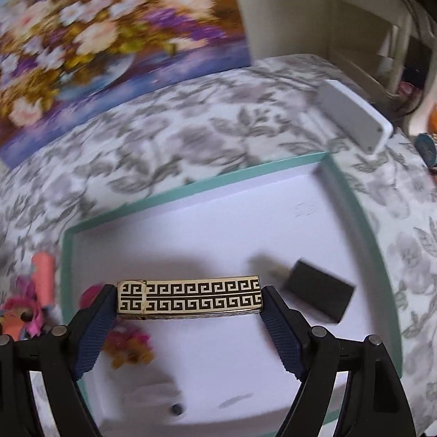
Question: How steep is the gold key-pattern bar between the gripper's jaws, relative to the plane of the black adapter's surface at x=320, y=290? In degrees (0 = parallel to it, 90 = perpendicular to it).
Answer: 19°

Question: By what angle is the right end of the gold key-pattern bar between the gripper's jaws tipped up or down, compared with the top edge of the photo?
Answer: up by 3°

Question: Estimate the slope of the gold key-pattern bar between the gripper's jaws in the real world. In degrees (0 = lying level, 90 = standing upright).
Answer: 14°

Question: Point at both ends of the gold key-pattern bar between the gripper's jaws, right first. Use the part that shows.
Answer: x=262, y=292 and x=115, y=300

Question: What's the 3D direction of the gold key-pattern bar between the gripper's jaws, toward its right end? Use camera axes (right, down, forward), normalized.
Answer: x=0.99, y=-0.05, z=0.16

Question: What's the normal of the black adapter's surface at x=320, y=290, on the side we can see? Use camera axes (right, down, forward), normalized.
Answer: x=-0.21, y=-0.43, z=-0.88

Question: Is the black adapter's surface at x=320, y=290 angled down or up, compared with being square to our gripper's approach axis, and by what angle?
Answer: up by 39°

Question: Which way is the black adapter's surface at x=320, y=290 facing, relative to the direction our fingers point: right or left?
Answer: left

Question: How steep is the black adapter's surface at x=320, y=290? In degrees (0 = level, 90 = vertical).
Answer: 5°

